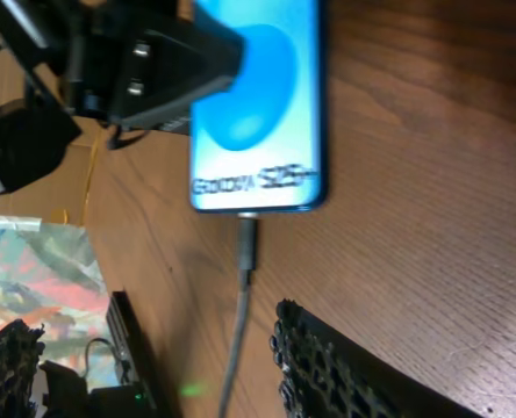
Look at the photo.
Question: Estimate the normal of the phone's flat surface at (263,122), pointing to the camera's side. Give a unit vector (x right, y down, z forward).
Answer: (-0.66, -0.02, -0.75)

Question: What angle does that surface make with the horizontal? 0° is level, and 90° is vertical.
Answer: 10°

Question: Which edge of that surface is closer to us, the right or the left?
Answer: right

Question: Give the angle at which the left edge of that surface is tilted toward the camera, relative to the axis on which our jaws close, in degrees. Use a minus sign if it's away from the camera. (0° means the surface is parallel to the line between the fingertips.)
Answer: -58

